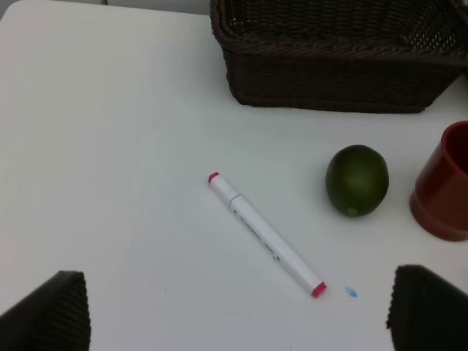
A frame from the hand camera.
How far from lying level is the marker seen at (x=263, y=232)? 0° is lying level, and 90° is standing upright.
1 degree
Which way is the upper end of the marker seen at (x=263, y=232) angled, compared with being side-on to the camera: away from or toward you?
Away
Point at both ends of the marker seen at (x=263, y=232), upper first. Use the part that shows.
(x=210, y=174) and (x=320, y=294)
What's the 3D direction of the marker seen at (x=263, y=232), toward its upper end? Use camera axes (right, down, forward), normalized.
x=-0.63, y=-0.66, z=0.41
